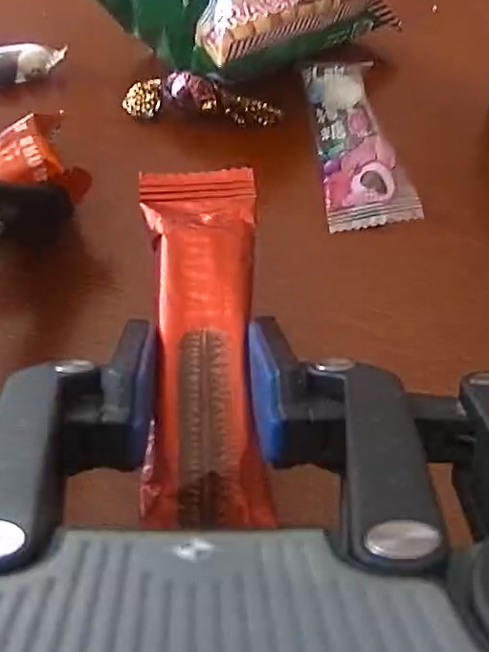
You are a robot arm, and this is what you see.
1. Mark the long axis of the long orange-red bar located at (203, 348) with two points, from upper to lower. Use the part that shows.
(204, 166) and (202, 528)
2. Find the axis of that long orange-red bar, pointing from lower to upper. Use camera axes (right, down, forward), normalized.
[-0.03, -0.81, 0.58]
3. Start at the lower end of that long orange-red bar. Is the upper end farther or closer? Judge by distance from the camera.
Farther.
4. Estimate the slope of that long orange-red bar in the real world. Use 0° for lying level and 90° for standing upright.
1 deg.
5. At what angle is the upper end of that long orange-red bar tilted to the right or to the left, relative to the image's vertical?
0 deg.
